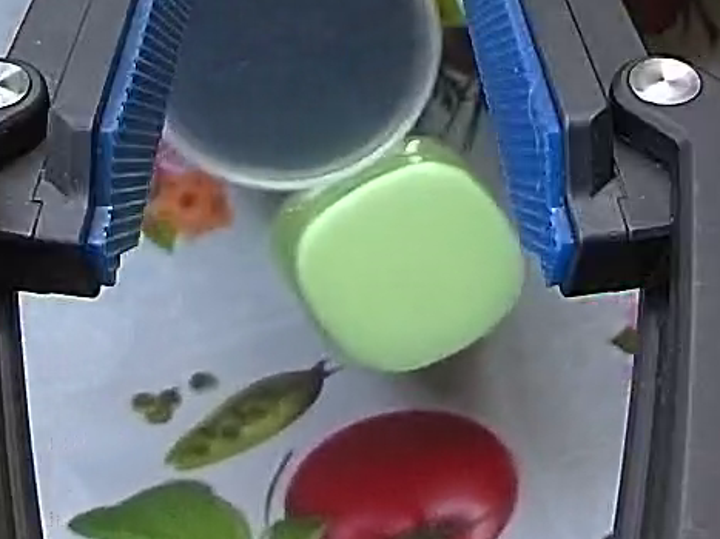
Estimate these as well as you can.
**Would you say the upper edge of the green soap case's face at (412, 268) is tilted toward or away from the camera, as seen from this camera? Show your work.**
Normal (right, down, forward): (0.10, 0.20, -0.97)
Result: Toward the camera

